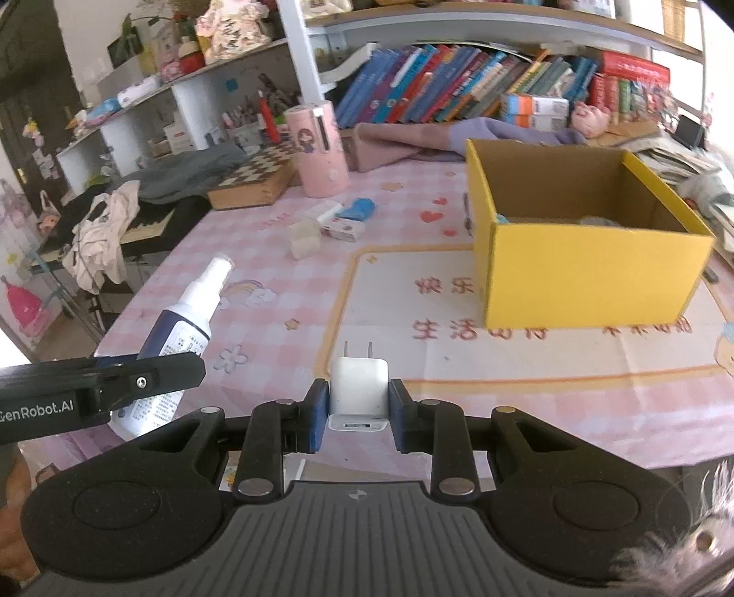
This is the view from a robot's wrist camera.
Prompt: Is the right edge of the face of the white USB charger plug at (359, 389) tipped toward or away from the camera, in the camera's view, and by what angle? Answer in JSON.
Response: {"direction": "away", "degrees": 7}

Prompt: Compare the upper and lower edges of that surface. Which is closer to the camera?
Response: The lower edge.

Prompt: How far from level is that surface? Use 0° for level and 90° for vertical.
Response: 17°.

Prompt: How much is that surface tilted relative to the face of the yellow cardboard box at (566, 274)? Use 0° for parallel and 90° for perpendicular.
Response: 88°.

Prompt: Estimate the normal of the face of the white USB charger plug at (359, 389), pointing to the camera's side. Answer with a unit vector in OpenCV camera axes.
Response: (0.12, -0.69, -0.71)

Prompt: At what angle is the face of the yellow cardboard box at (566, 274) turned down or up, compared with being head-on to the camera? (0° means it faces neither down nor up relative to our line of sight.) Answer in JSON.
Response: {"direction": "down", "degrees": 44}

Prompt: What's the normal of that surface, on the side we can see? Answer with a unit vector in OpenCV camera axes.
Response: (-0.15, 0.72, -0.68)

